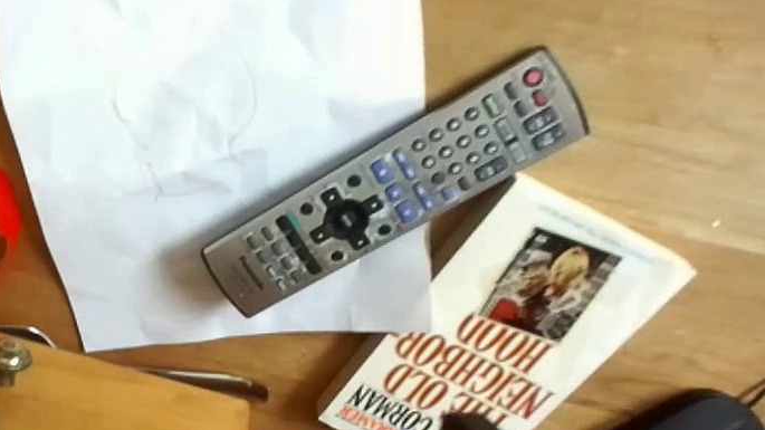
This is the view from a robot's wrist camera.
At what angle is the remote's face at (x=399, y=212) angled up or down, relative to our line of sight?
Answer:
18 deg down
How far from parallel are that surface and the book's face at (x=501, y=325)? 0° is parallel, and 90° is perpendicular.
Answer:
4 deg
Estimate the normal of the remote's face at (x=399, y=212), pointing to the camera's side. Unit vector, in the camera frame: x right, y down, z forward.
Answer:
x=0.14, y=0.31, z=-0.94
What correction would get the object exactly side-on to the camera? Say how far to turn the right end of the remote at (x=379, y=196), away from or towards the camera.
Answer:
Turn it 2 deg away from the camera
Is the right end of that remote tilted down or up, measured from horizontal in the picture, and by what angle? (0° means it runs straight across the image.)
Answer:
31 deg up
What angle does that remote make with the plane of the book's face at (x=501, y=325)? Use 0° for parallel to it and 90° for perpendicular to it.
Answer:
4 deg
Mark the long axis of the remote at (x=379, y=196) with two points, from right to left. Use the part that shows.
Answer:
(x=570, y=84) and (x=220, y=290)
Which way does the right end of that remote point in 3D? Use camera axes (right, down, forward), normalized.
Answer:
x=0.86, y=-0.51, z=-0.04
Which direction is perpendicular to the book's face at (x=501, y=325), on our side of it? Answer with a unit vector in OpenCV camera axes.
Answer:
x=0.10, y=0.38, z=-0.92
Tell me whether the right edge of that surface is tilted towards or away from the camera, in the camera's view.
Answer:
Away
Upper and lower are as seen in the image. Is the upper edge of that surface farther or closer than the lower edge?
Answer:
Closer
